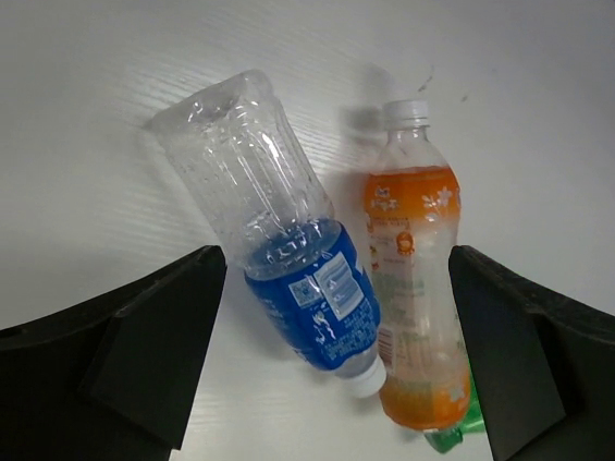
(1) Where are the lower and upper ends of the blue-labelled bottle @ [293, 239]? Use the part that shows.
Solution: [367, 397] and [219, 82]
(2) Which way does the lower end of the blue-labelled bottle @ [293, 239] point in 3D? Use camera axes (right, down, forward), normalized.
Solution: x=0.40, y=0.88, z=0.26
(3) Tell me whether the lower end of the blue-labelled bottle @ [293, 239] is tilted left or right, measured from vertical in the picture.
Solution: Right
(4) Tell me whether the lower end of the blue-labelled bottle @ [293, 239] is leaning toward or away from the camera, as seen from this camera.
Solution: Away
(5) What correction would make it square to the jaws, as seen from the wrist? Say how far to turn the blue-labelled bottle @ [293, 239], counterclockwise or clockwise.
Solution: Turn it clockwise by 26 deg
